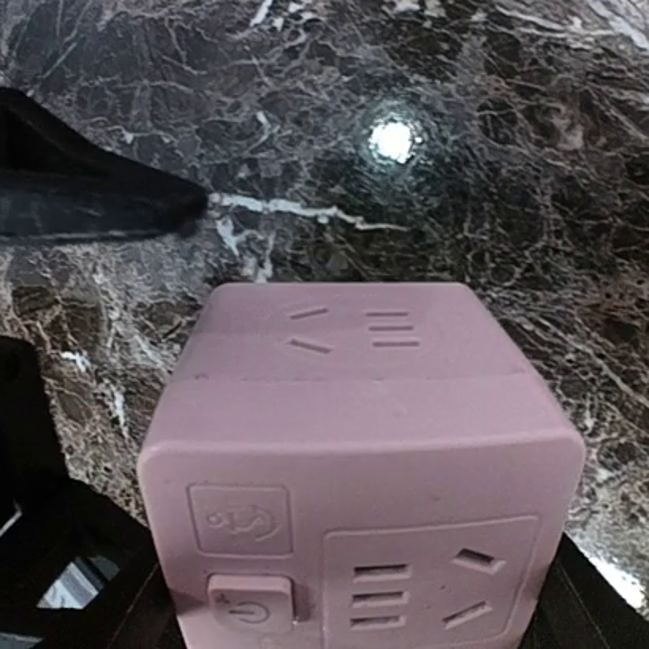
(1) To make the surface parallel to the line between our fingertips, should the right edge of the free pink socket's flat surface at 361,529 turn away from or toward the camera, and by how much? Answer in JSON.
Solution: {"turn": "toward", "degrees": 6}
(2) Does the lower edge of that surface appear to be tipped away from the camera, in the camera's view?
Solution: yes
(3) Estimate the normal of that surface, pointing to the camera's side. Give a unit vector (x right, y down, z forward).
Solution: [0.03, 0.35, -0.94]
